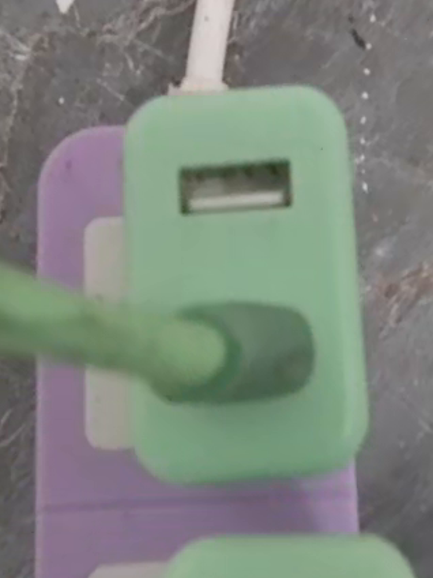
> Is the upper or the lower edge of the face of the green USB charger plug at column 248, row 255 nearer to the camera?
the lower edge
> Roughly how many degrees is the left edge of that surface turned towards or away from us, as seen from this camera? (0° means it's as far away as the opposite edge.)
2° away from us
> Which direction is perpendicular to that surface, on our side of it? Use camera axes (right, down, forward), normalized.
[-0.06, -0.21, -0.98]
